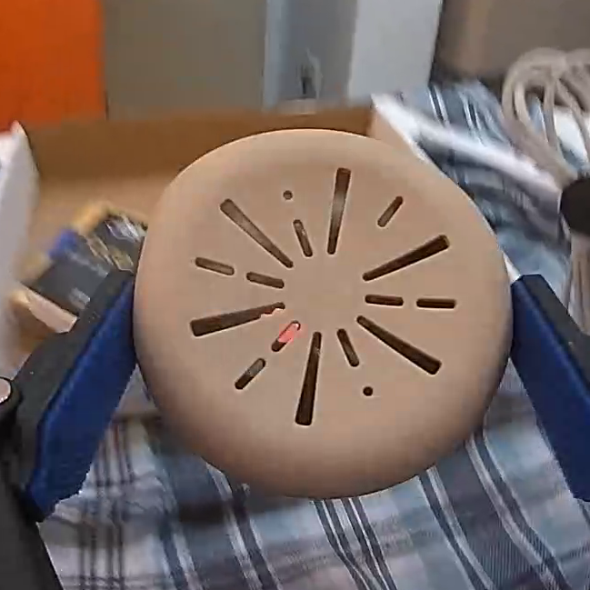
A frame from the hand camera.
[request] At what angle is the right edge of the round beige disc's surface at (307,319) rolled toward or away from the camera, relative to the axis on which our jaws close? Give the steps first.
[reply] Normal (right, down, forward): [0.03, -0.37, -0.93]
Line between the fingertips: [1.00, 0.01, -0.03]
Result: 3 degrees away
